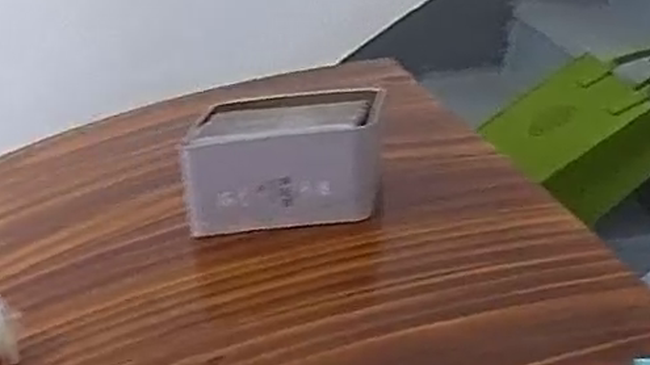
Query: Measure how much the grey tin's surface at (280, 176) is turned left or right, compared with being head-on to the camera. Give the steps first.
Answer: Normal (right, down, forward): (-0.13, 0.38, -0.92)
Result: 11° left.
